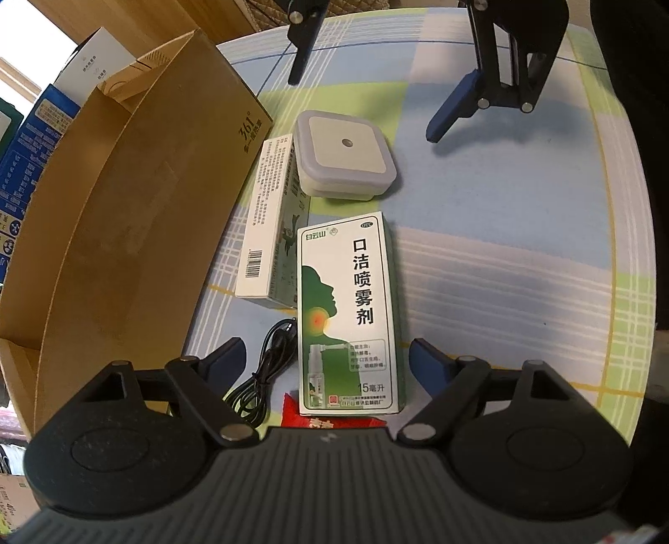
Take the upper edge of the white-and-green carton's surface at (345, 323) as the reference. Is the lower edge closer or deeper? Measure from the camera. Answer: Closer
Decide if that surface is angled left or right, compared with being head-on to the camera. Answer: Left
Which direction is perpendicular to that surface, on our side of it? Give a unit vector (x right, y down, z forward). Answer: (-0.41, -0.29, -0.87)
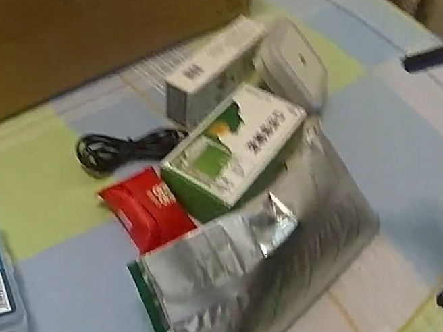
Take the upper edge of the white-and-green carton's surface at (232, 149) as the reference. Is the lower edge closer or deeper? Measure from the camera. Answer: Closer
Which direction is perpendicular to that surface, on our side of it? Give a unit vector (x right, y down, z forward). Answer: (0.10, -0.70, -0.70)
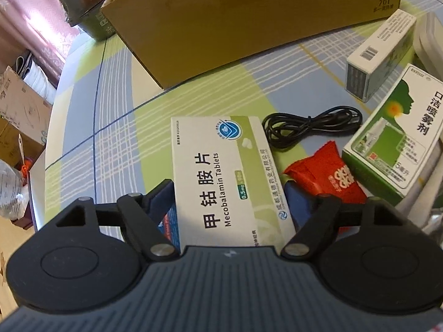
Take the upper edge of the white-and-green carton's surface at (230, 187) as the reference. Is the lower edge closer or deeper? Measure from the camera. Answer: Closer
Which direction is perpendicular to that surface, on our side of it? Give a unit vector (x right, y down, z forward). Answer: (0.14, -0.50, -0.86)
